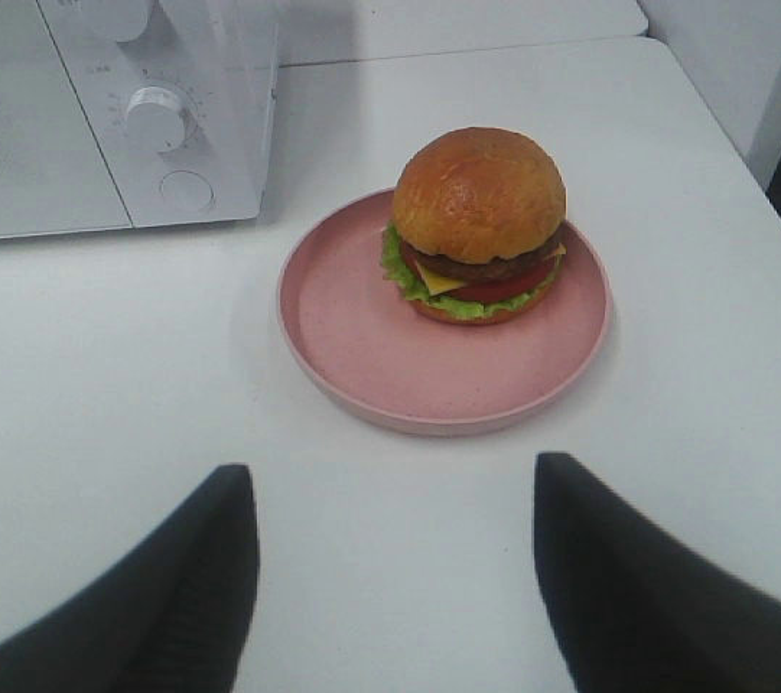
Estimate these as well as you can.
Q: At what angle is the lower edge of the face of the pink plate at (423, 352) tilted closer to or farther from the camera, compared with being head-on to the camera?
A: 38° closer to the camera
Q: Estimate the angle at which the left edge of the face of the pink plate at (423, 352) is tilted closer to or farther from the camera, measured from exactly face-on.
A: 1° farther from the camera
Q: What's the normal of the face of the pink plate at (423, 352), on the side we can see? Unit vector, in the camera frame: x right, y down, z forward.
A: [-0.05, -0.63, -0.78]
